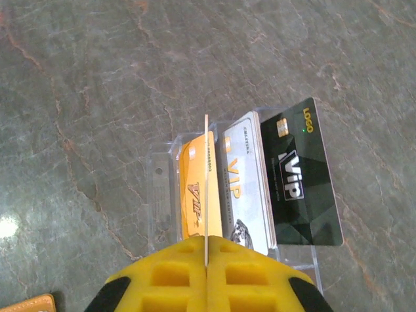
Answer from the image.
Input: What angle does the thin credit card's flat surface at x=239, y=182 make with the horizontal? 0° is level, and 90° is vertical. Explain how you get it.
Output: Normal (right, down, forward): (-0.80, -0.09, -0.59)
Up: (0.13, -0.26, -0.96)
Result: 61°
